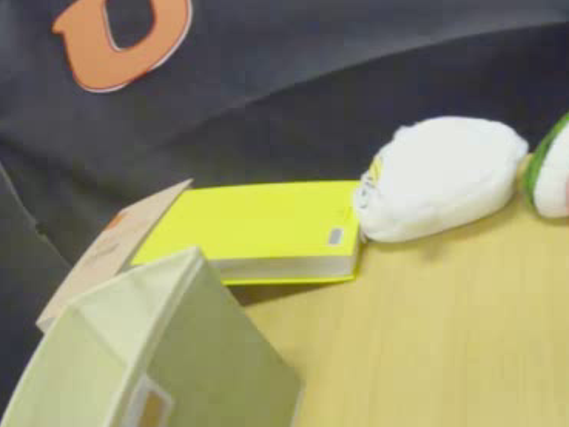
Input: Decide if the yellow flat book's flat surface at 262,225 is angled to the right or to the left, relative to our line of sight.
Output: Left
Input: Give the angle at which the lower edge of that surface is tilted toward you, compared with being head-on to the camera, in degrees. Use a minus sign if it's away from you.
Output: 55
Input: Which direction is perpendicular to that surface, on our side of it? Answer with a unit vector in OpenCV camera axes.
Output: x=-0.18, y=-0.82, z=-0.55
